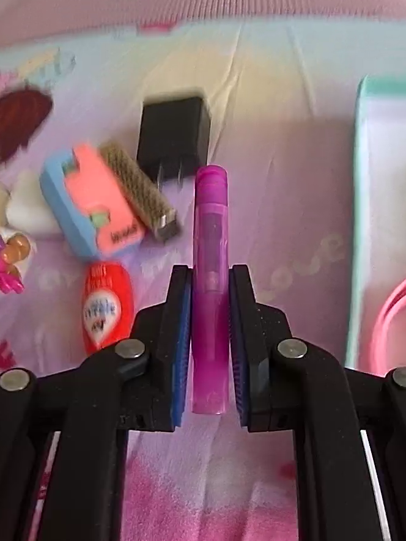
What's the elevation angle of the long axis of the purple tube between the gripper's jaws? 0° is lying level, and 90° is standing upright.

13 degrees

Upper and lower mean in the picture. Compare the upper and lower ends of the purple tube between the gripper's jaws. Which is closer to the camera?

the lower end

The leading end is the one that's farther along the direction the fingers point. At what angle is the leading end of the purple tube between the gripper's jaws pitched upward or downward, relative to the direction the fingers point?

49 degrees upward

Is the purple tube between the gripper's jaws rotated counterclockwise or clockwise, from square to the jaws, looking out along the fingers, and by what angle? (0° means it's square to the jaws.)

1 degree clockwise

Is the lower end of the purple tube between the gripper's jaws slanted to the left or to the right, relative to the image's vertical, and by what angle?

1 degree to the left

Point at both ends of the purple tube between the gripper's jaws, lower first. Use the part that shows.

(209, 414) and (211, 165)

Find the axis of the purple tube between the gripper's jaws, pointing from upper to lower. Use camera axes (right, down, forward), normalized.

(-0.01, 0.98, -0.21)

